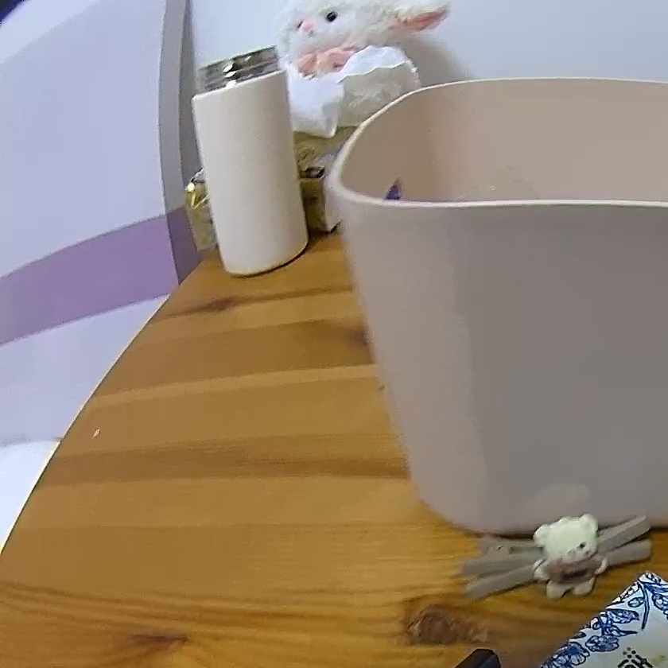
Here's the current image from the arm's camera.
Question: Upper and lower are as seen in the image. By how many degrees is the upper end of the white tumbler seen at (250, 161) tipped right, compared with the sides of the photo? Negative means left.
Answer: -7

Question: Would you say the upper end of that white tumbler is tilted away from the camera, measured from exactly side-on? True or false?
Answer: false

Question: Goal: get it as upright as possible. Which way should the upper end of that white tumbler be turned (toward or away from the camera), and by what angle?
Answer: turn it 2° away from the camera

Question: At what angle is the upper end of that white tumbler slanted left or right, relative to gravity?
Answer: 2° right

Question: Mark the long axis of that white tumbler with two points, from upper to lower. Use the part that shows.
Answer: (242, 54) and (267, 269)

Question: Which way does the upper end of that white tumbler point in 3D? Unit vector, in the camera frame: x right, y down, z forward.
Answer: (-0.19, -0.84, -0.52)

